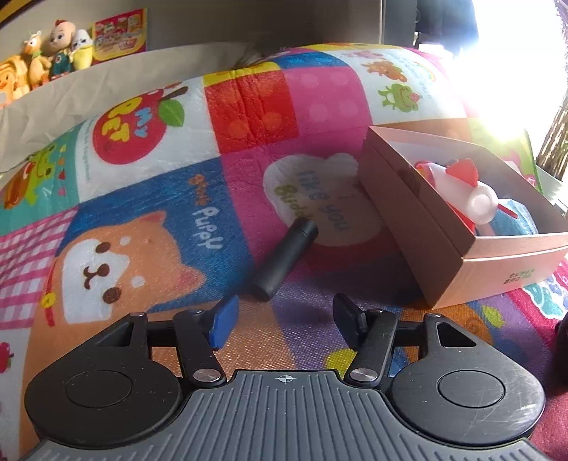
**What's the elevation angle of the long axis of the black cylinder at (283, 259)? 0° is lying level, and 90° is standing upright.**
5 degrees

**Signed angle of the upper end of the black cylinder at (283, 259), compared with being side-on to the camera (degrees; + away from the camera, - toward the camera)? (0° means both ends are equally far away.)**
36

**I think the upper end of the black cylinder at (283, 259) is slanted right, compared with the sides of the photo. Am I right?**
yep

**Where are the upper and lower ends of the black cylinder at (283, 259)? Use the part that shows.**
(313, 222) and (253, 296)

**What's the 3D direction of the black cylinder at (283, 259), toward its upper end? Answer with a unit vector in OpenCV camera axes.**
[0.52, -0.58, 0.63]

